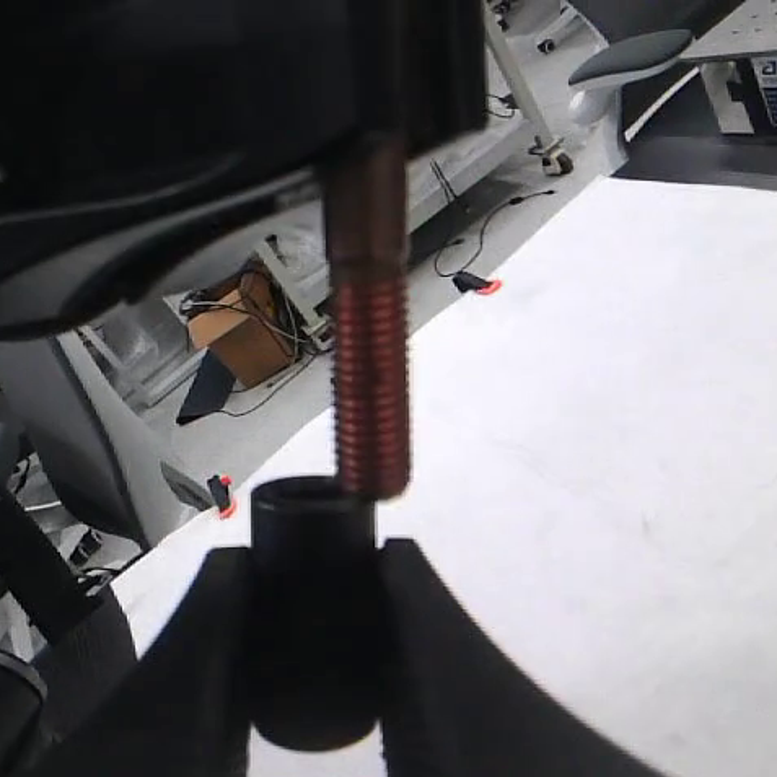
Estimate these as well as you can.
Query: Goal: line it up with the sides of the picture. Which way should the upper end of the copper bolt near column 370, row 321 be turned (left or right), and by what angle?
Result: Turn it 1° right
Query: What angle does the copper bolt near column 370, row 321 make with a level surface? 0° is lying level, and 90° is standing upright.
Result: 57°
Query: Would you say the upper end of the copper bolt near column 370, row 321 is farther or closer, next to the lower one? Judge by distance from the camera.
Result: Closer
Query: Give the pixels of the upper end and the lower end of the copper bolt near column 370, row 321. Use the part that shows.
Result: column 367, row 138 and column 373, row 499
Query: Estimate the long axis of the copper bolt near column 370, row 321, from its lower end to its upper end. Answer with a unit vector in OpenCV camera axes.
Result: [-0.01, -0.94, -0.34]
